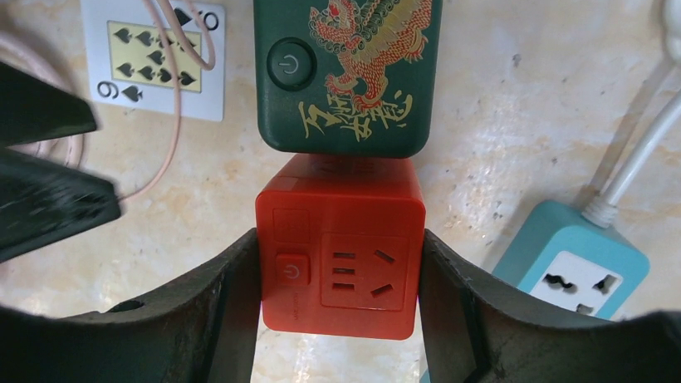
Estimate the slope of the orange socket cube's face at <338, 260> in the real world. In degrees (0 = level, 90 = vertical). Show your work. Normal (right, down, forward): [-0.09, 0.29, -0.95]
Up: [-0.19, 0.32, -0.93]
Result: 7°.
